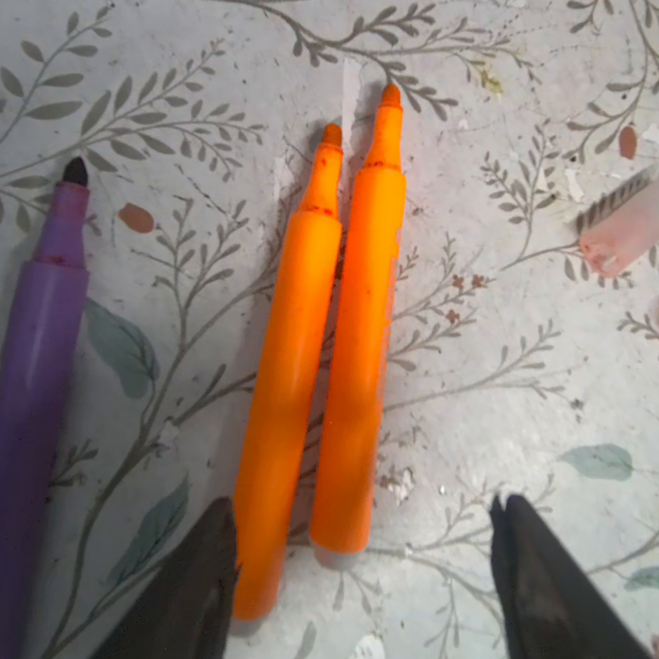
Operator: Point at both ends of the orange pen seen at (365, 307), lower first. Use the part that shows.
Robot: (335, 553) and (393, 85)
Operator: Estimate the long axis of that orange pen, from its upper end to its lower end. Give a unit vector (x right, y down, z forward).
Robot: (-0.14, 0.99, 0.02)
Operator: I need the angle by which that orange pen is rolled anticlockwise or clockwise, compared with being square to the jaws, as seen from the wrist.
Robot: 10° clockwise
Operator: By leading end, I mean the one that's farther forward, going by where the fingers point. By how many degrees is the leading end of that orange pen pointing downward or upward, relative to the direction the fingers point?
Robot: 55° upward
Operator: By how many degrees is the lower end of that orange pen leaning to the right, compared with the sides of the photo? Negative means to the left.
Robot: -7
